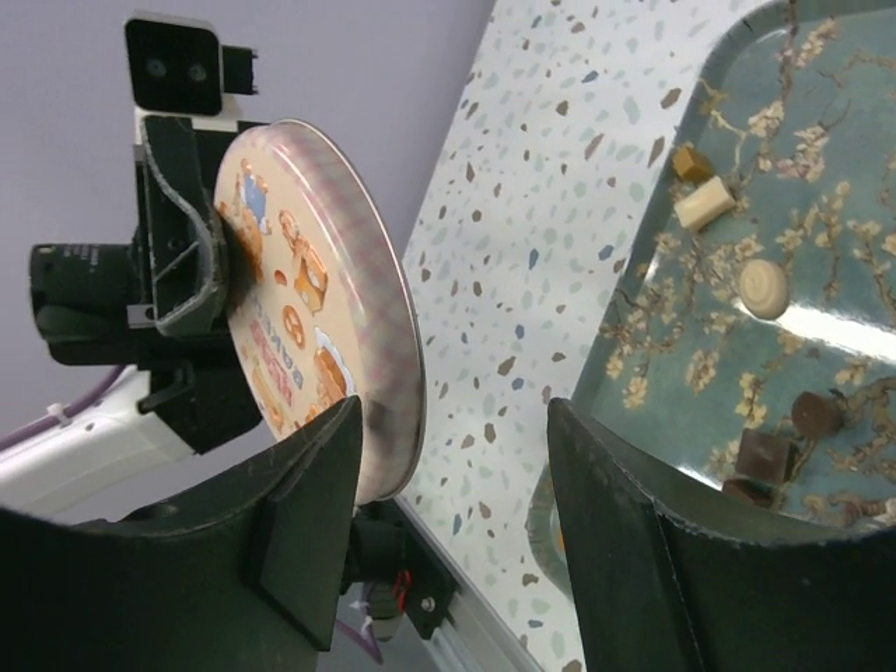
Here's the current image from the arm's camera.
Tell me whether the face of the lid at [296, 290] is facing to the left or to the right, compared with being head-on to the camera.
left
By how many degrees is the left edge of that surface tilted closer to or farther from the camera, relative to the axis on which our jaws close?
farther by 50 degrees
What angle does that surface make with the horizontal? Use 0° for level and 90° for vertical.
27 degrees
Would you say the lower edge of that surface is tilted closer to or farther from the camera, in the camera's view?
farther
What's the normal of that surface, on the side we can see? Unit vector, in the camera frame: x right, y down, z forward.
[-0.77, 0.24, -0.58]
